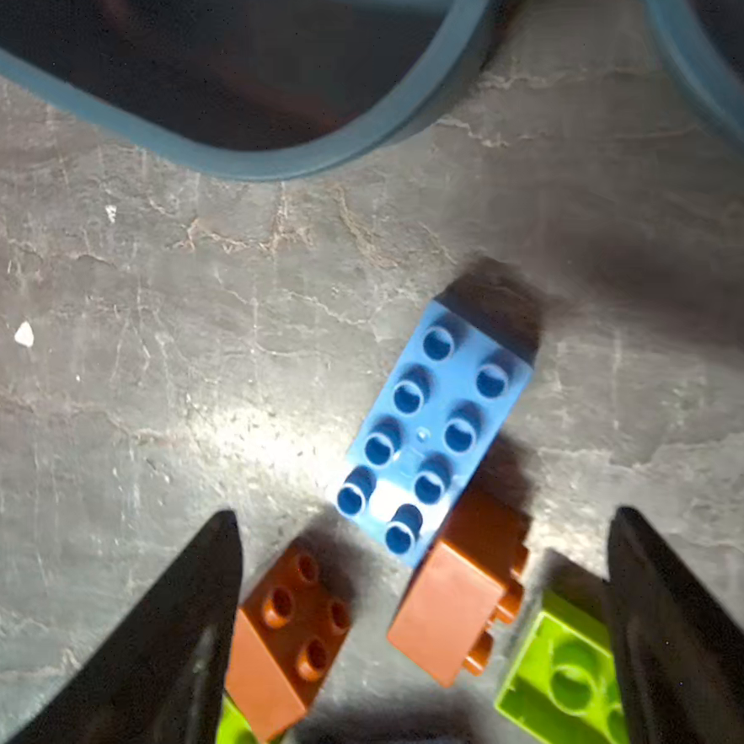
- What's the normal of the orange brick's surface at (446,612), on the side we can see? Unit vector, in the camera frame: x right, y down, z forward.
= (-0.35, 0.26, -0.90)
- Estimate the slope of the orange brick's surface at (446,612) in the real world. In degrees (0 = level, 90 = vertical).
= 1 deg
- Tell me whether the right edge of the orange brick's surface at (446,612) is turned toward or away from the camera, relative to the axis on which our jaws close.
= Toward
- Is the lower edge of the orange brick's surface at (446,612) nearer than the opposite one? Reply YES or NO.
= NO
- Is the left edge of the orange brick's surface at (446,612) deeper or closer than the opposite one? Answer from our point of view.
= Deeper
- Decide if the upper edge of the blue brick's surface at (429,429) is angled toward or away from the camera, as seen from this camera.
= Toward
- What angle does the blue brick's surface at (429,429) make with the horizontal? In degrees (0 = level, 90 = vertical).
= 2 deg
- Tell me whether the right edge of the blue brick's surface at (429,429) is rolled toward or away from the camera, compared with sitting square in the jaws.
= Toward
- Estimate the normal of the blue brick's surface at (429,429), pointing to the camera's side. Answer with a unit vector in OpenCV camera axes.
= (-0.36, 0.25, -0.90)
